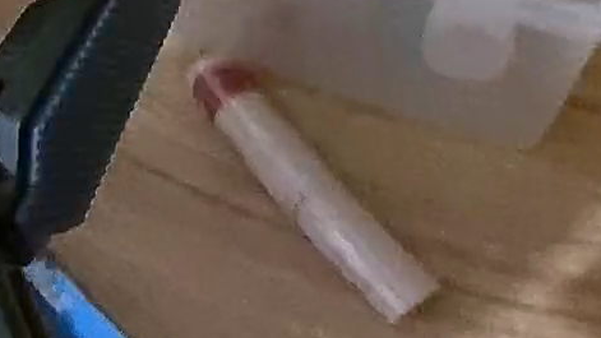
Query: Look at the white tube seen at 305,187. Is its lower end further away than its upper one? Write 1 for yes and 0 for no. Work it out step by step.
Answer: Ends: lower 418,306; upper 201,61
Axis, upper to lower (right, down, forward): x=0.60, y=0.73, z=-0.34
Result: 0
